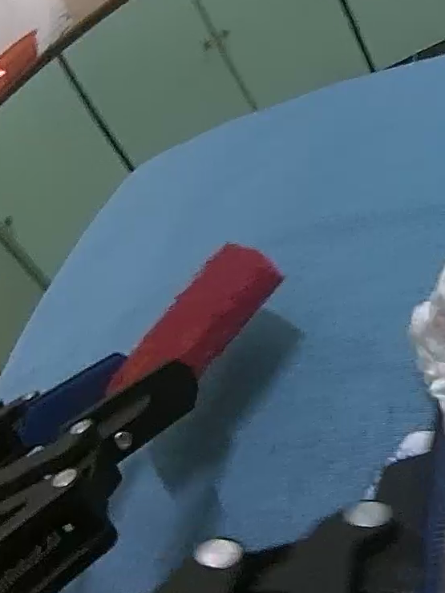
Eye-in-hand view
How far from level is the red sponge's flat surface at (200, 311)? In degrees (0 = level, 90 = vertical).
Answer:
6 degrees.
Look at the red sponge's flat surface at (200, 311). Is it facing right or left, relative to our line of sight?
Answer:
Left.
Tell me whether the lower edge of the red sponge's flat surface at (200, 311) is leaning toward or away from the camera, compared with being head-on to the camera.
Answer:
Toward the camera.
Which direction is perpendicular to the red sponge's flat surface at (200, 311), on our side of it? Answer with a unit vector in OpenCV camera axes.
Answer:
x=-0.55, y=-0.63, z=-0.55
